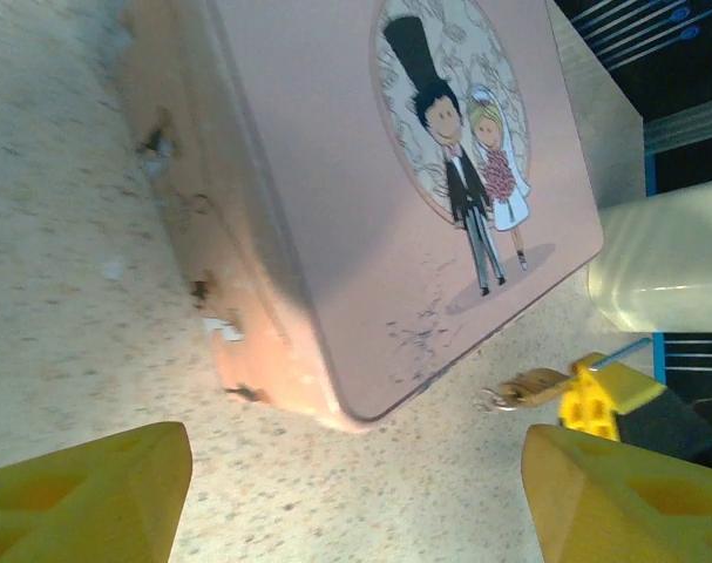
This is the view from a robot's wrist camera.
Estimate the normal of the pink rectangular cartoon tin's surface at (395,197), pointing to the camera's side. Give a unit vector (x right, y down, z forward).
[0.65, -0.11, -0.75]
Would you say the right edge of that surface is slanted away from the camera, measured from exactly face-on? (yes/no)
Yes
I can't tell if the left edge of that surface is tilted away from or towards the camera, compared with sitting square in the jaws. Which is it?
Towards
